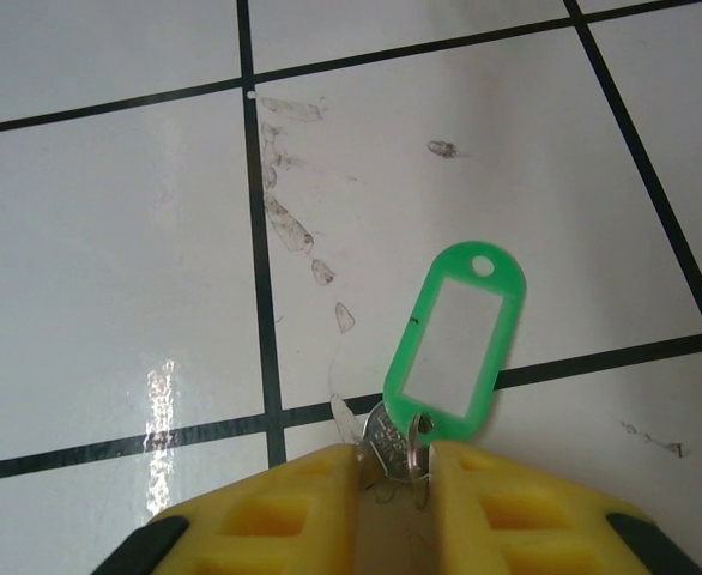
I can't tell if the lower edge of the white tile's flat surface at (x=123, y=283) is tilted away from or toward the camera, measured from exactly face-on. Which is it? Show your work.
Normal (right, down, forward): (-0.13, -0.37, -0.92)
Result: Toward.

